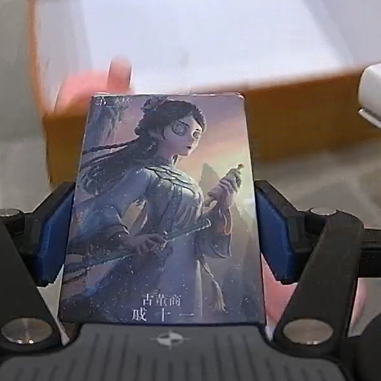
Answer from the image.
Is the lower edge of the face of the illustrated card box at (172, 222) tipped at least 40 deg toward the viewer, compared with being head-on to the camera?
No.

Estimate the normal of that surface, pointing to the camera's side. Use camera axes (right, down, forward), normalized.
[0.03, -0.55, -0.83]

